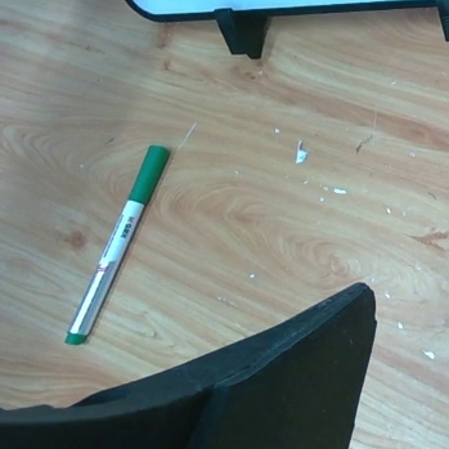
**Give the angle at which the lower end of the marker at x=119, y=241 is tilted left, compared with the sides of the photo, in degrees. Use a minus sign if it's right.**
24

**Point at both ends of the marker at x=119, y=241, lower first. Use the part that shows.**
x=72, y=344 and x=161, y=146

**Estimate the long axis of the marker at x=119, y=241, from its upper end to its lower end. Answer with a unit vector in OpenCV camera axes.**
[-0.34, 0.94, -0.03]

